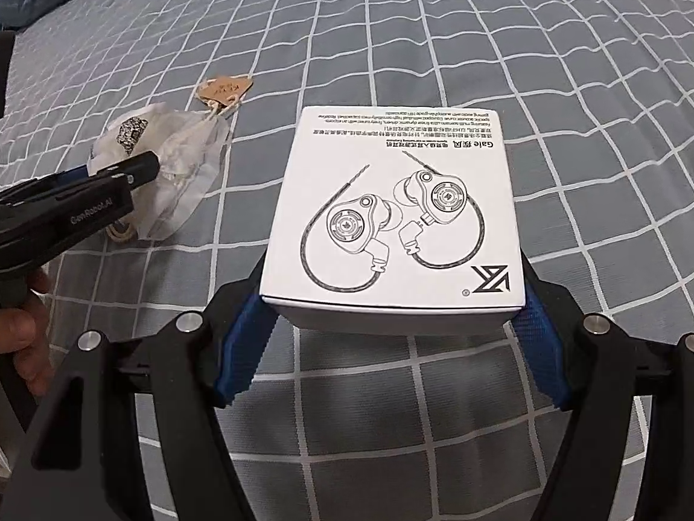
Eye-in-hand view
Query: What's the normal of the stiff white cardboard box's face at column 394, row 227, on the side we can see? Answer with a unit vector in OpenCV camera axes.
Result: x=-0.13, y=-0.36, z=-0.92
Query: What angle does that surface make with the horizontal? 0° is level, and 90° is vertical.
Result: 5°
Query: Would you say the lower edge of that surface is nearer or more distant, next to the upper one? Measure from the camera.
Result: nearer
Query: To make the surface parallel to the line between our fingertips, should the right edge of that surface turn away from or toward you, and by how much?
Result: turn it away from me by 1°
